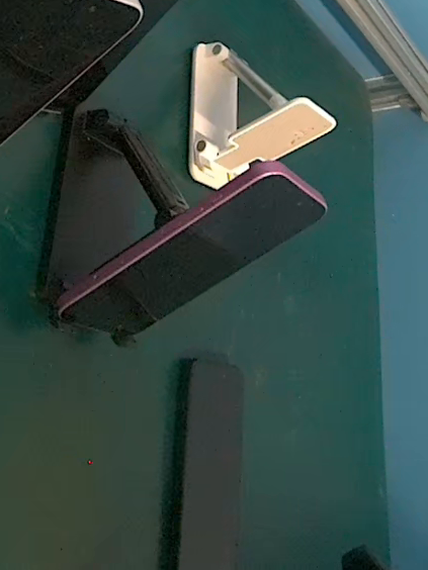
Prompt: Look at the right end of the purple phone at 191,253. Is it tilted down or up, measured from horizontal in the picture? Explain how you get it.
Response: Ends: right 312,178; left 63,333
Result: up

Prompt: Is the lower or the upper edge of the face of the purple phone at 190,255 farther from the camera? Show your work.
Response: Normal (right, down, forward): [0.25, 0.87, -0.42]
Result: the lower edge

